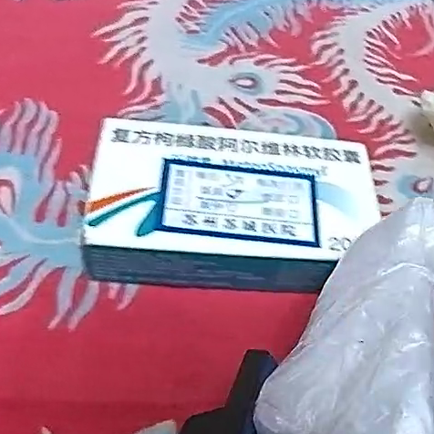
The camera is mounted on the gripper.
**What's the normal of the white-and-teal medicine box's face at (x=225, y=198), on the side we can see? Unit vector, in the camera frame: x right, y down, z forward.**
x=0.12, y=-0.59, z=-0.79

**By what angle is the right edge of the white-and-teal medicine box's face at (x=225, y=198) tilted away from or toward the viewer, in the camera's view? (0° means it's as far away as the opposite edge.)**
10° away

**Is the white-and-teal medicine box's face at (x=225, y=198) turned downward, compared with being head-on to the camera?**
no

